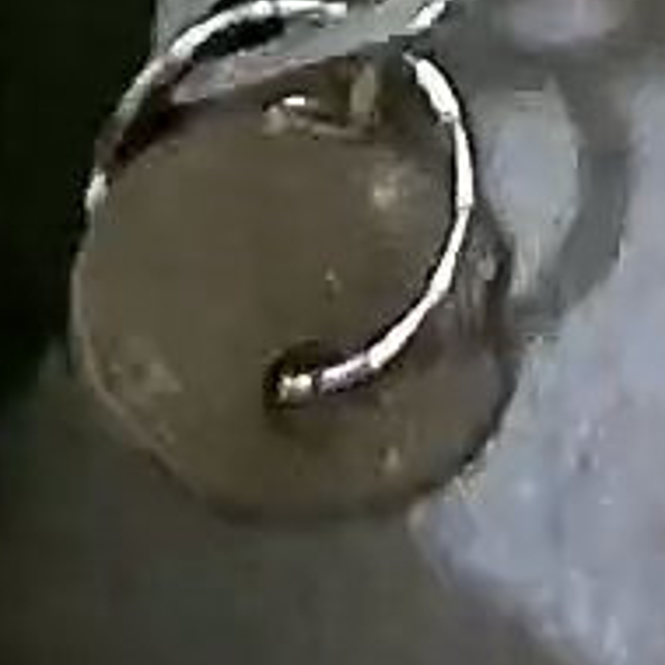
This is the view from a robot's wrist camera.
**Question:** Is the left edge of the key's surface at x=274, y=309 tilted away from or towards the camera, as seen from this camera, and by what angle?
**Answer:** 4 degrees away.

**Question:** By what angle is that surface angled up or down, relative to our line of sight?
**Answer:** 15 degrees up.

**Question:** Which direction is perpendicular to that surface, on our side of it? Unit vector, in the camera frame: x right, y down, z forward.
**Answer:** x=-0.04, y=-0.25, z=-0.97

